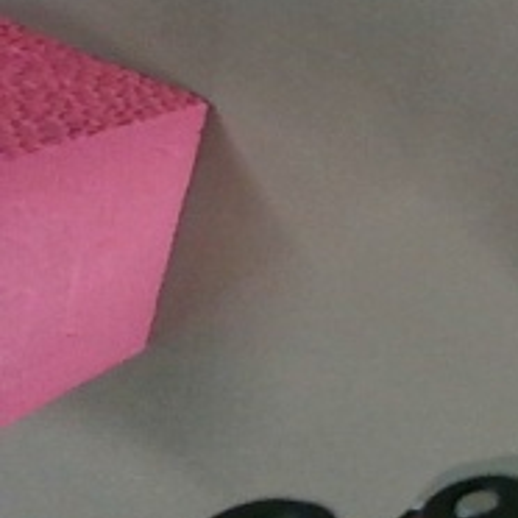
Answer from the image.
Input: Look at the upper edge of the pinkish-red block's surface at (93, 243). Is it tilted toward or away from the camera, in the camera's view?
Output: toward
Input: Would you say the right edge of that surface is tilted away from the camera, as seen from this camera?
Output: yes
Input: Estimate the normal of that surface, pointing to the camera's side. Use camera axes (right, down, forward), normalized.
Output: x=0.81, y=0.40, z=-0.43
